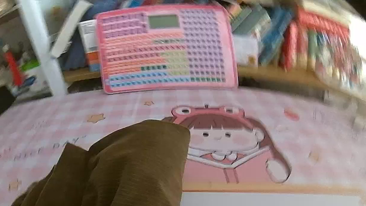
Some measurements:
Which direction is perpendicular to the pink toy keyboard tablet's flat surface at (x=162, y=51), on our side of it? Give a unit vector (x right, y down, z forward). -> (0.09, 0.00, -1.00)
